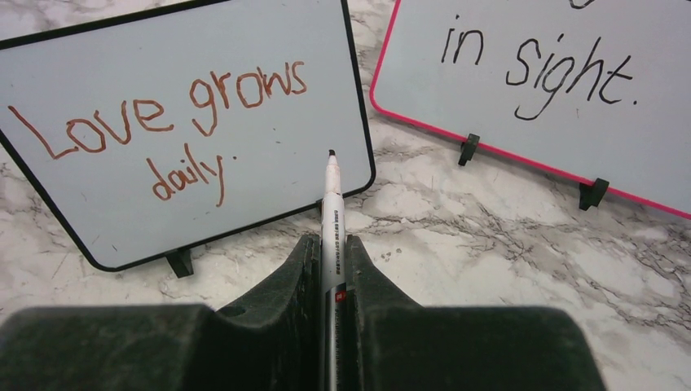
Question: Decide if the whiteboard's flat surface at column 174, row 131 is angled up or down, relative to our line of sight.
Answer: down

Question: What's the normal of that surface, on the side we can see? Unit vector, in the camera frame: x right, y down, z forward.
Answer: [0.28, 0.43, -0.86]

